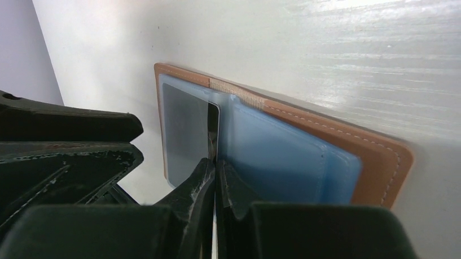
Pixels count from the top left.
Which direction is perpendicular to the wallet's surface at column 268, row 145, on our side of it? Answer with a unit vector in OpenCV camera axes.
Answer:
x=-0.69, y=0.21, z=-0.70
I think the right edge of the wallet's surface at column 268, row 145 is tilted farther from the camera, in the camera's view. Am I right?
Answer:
No
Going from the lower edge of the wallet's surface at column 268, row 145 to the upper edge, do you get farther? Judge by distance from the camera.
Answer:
No
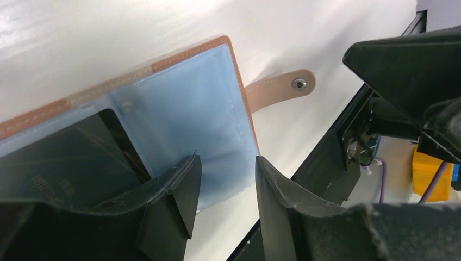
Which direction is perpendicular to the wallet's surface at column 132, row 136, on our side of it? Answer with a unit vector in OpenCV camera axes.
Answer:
x=0.66, y=0.13, z=-0.74
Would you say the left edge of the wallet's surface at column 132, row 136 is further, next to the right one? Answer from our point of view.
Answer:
No
